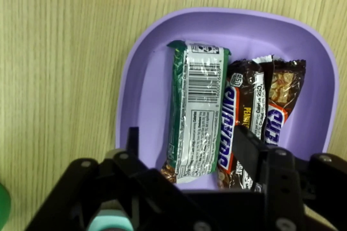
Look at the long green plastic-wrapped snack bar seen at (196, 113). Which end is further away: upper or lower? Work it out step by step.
Ends: upper (201, 41); lower (191, 185)
Axis, lower to upper (right, down, forward): x=0.05, y=-0.98, z=-0.20
Result: the lower end

